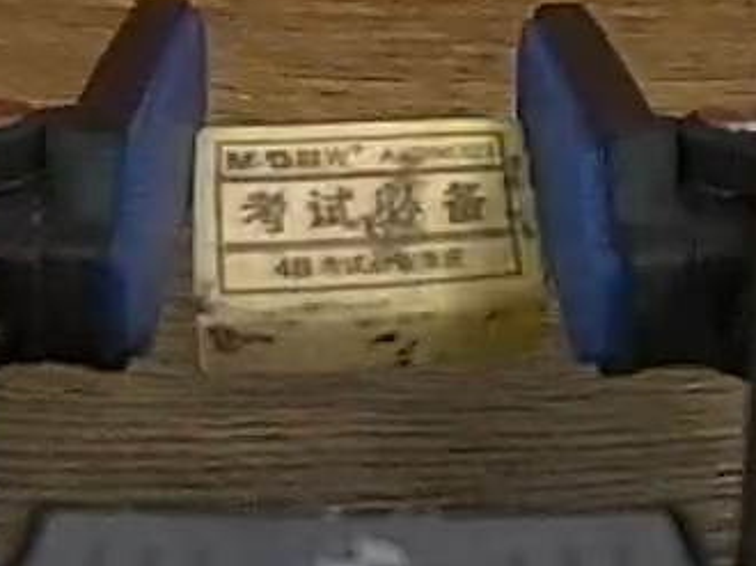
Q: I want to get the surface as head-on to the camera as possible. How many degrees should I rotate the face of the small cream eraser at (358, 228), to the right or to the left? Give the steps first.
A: Normal (right, down, forward): (0.01, -0.38, -0.93)
Result: 0 degrees
